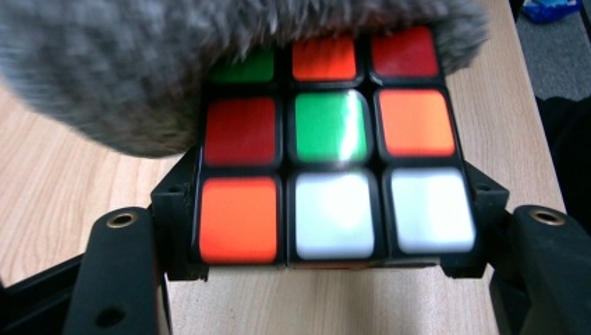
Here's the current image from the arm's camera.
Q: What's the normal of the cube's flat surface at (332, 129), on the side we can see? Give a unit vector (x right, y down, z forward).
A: [-0.07, -0.29, -0.95]
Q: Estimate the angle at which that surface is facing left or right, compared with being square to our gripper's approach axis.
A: 5 degrees left
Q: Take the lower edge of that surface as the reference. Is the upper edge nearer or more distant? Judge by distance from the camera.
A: More distant
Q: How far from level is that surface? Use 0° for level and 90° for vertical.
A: 11 degrees
